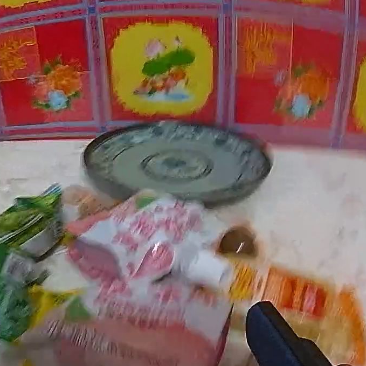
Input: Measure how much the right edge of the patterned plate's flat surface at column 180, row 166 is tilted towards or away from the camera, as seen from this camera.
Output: Away by 4°
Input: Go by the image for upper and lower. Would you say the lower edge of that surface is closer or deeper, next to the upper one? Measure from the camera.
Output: Closer
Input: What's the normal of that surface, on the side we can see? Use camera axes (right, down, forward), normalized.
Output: x=0.04, y=-0.87, z=-0.50
